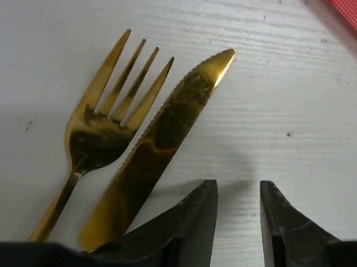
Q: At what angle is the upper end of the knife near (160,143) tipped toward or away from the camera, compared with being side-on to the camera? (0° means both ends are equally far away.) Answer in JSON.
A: {"direction": "toward", "degrees": 5}
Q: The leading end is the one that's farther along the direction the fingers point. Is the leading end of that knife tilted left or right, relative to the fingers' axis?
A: right
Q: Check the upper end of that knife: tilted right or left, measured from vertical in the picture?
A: right
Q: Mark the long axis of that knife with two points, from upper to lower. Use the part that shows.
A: (224,43) and (91,252)
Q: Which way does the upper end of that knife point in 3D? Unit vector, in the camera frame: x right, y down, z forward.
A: (0.53, -0.85, -0.03)
